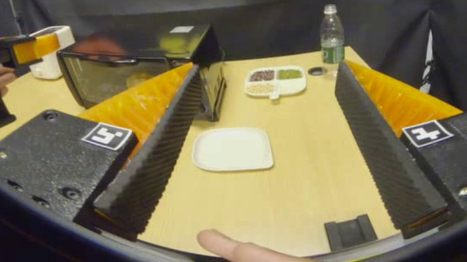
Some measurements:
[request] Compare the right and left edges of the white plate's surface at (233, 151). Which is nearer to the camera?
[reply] Right.
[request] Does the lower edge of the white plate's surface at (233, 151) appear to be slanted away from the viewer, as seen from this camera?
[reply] Nope.
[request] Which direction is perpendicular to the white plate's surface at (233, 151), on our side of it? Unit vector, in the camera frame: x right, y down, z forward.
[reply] x=-0.19, y=-0.74, z=-0.65
